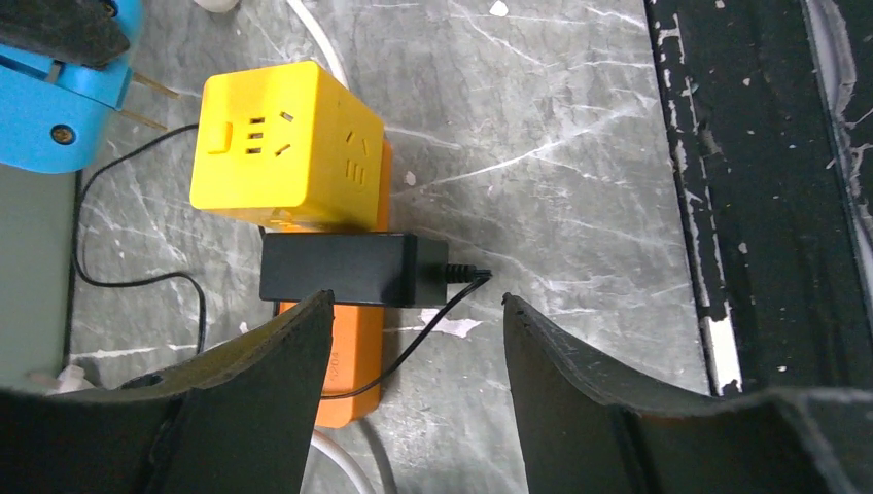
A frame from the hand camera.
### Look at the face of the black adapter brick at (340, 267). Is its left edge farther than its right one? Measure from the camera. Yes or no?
Yes.

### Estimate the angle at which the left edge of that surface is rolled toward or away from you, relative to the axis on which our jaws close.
Away from me by 17°.

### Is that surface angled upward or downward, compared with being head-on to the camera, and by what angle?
Upward by 2°.

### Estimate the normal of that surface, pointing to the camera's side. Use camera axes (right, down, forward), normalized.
(-0.30, -0.07, -0.95)

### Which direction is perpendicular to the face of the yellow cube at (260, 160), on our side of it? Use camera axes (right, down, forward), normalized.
(-0.32, -0.11, -0.94)

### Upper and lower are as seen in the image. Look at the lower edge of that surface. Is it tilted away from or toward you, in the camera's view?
Toward me.

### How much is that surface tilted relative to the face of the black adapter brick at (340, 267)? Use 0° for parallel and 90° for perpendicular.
3°.

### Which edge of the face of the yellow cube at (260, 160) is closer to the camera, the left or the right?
The right edge.

